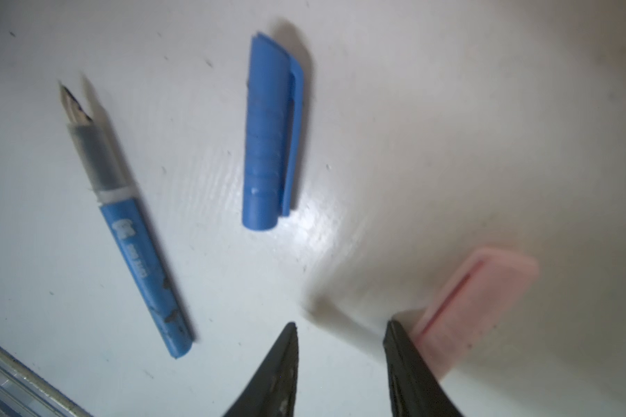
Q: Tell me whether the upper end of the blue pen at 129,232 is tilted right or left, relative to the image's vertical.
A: Left.
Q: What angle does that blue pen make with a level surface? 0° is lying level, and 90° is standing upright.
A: 1°.
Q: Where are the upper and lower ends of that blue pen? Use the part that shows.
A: 65,84 and 182,355
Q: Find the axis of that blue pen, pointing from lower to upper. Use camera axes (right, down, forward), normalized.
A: x=-0.24, y=-0.94, z=-0.23
